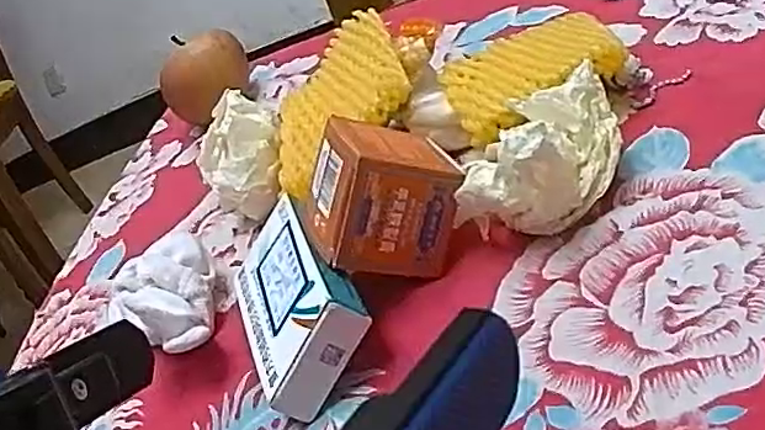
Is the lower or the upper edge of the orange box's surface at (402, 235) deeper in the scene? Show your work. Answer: Normal (right, down, forward): x=0.33, y=0.41, z=-0.85
Result: lower
